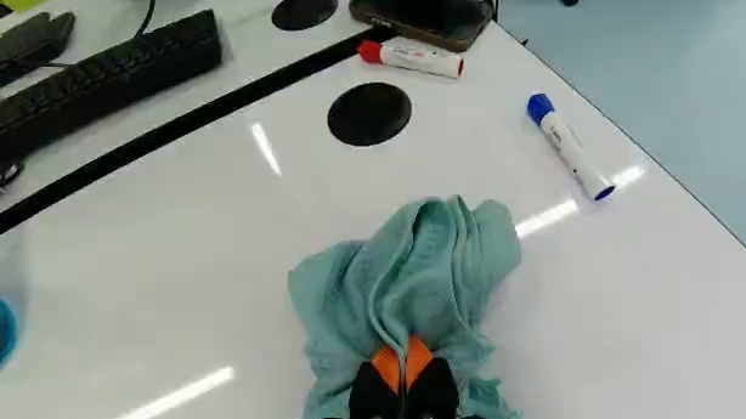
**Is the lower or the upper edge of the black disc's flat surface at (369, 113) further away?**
The upper edge.

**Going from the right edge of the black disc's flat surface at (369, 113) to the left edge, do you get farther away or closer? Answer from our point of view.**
Farther away.

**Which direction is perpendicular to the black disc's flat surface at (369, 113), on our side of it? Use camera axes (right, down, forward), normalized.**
x=-0.18, y=-0.59, z=-0.79

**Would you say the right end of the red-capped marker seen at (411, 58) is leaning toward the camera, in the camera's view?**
Yes.

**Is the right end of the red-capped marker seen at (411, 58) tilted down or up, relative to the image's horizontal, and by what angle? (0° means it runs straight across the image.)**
Down by 10°.

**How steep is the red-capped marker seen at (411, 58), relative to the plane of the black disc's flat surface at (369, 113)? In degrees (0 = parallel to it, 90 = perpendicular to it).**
0°.

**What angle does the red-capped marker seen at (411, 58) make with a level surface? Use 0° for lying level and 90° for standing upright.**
0°.

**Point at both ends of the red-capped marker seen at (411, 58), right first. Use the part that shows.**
(463, 67) and (357, 49)

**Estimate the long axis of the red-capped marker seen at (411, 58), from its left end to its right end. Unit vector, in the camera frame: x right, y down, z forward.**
x=0.88, y=0.25, z=-0.39

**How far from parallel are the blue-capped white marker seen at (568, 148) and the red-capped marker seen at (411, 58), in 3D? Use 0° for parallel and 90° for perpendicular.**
48°.

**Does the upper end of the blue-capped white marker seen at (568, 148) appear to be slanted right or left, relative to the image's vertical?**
Left.

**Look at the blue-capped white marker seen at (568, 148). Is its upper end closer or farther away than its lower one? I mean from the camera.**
Farther away.

